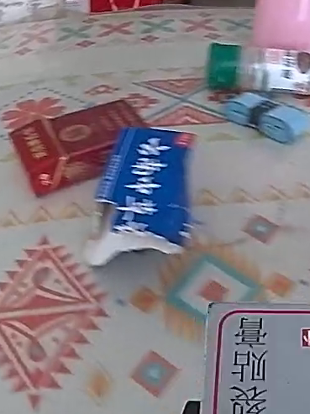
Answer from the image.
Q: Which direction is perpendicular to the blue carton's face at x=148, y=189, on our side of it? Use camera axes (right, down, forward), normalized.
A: x=-0.13, y=-0.76, z=-0.63
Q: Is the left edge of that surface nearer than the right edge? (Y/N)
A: N
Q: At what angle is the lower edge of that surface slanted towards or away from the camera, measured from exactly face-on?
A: 52° towards
